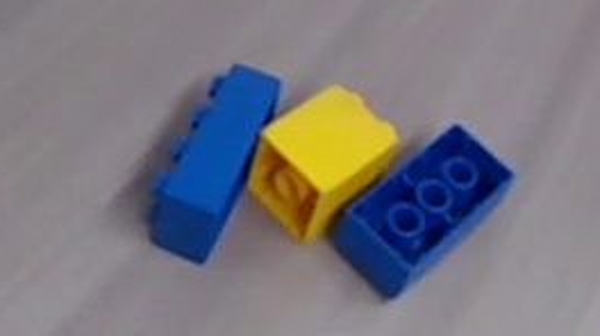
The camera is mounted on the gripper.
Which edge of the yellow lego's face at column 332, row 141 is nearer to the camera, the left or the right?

the left edge

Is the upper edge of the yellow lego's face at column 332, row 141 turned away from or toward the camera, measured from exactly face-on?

away from the camera

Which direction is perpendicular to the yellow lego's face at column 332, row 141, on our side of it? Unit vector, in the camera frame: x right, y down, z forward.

(0.21, -0.57, -0.79)

